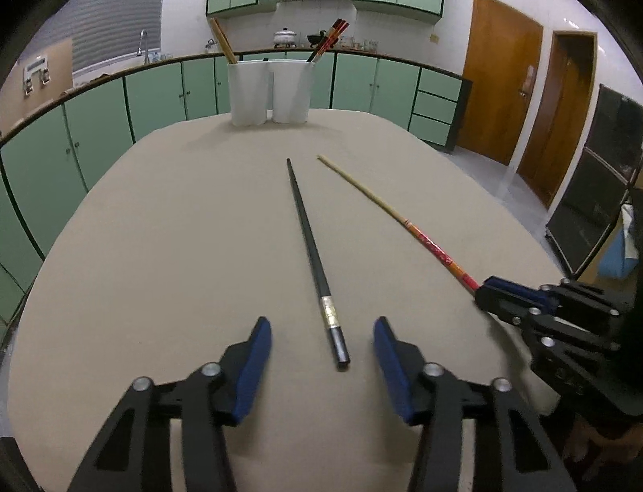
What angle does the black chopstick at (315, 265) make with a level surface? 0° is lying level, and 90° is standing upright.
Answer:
0 deg
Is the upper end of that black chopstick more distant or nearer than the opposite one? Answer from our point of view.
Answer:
More distant
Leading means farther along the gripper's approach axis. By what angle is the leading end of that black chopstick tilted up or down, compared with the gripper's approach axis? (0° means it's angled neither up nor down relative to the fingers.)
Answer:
33 deg up
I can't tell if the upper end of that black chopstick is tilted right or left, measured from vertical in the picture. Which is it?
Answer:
Left
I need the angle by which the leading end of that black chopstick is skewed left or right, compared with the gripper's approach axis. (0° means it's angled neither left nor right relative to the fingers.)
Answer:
14 deg left
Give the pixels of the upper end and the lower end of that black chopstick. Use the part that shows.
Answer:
(287, 158) and (345, 371)
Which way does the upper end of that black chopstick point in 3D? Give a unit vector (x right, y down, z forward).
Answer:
(-0.21, -0.68, 0.70)
